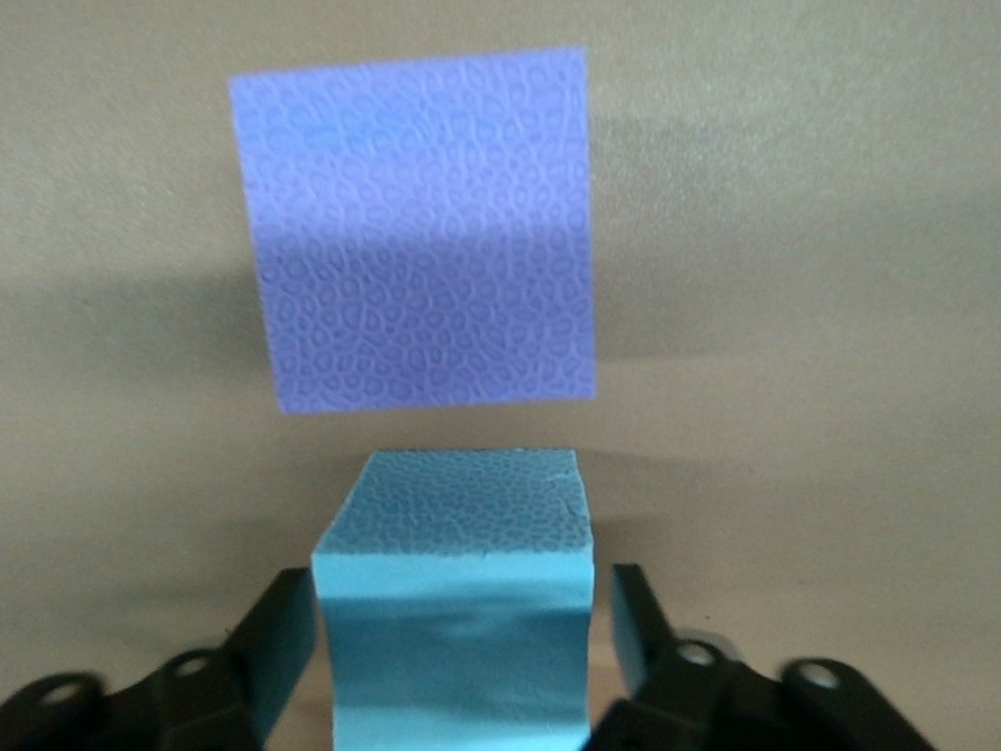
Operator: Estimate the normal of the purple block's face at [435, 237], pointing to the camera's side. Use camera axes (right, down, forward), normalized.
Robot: [-0.04, 0.24, -0.97]
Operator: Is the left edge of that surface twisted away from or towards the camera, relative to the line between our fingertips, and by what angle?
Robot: Away by 3 degrees
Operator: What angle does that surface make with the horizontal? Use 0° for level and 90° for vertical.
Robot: 0 degrees
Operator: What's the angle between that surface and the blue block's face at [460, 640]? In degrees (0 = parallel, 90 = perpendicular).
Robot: 2 degrees
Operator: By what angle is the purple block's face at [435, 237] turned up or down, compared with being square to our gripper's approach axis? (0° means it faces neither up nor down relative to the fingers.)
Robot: Down by 7 degrees
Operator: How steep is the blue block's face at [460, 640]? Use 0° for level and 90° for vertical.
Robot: 1 degree
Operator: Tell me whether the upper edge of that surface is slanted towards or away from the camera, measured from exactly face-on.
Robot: Towards
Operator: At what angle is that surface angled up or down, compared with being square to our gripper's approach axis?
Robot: Down by 6 degrees
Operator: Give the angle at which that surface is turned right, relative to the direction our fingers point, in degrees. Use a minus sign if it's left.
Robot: -1
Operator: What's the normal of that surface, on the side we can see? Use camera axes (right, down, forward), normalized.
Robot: [-0.02, 0.22, -0.97]
